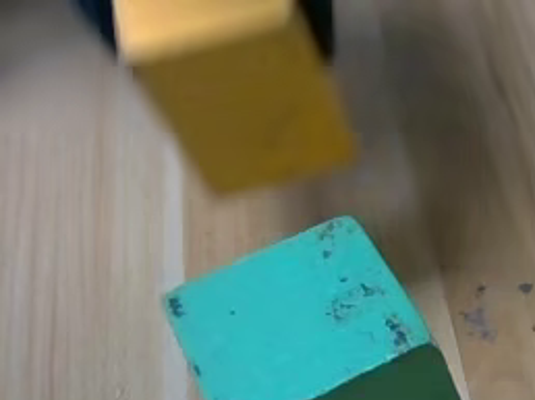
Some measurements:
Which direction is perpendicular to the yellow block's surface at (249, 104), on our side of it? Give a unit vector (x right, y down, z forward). (0.10, 0.57, -0.82)
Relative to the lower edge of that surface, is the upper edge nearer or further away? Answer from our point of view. Nearer.
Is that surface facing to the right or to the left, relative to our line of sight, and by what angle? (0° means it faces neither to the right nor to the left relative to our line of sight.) To the right by 5°.
